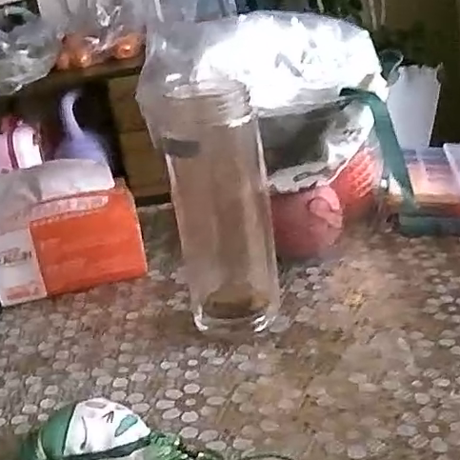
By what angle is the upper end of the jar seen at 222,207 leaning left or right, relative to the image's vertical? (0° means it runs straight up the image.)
10 degrees left
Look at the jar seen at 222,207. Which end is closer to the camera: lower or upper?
the upper end
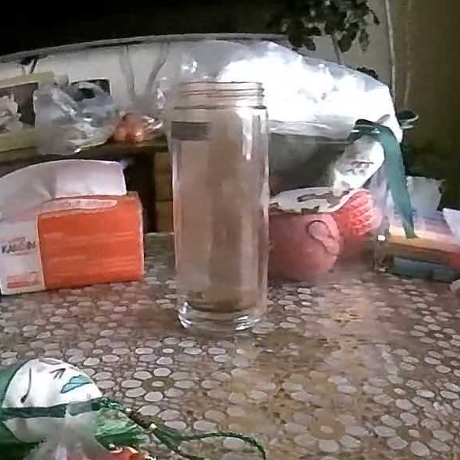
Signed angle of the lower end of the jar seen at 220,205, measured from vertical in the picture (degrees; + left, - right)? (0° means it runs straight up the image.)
-2
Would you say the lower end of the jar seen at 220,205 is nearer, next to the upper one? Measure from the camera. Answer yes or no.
no
